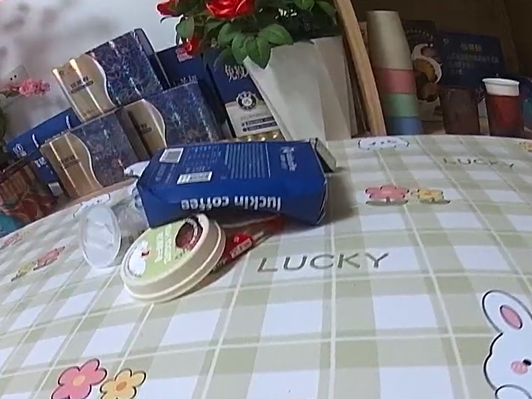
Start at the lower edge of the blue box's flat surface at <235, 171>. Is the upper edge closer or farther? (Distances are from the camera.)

farther

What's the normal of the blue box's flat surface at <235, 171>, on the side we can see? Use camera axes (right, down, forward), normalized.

[-0.04, -0.90, -0.44]

